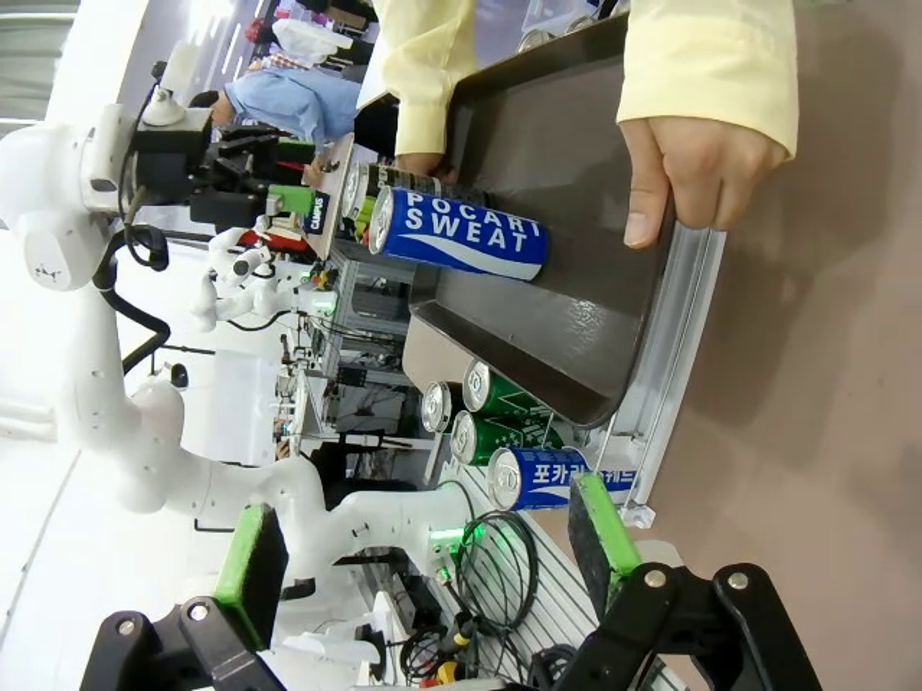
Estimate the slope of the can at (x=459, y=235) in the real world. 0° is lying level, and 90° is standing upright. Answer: 83°.
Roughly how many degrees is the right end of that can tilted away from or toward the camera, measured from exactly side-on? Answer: Away by 19°.
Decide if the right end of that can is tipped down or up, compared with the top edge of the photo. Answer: Down.
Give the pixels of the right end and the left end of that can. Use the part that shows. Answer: (x=545, y=258) and (x=371, y=214)
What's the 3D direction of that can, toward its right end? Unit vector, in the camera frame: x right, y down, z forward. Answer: (0.92, 0.16, 0.36)
